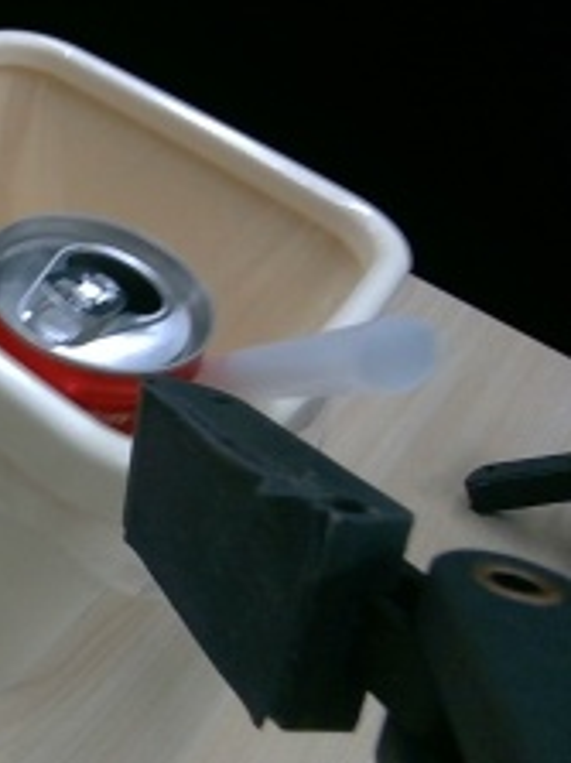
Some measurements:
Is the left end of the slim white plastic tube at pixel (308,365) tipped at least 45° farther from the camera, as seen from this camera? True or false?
true
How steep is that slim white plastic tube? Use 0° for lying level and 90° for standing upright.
51°
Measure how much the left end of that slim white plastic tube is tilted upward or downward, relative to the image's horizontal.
7° down
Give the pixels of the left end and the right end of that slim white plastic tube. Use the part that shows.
(196,380) and (437,349)
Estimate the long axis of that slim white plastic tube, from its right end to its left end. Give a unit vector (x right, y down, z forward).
[-0.53, 0.06, 0.85]
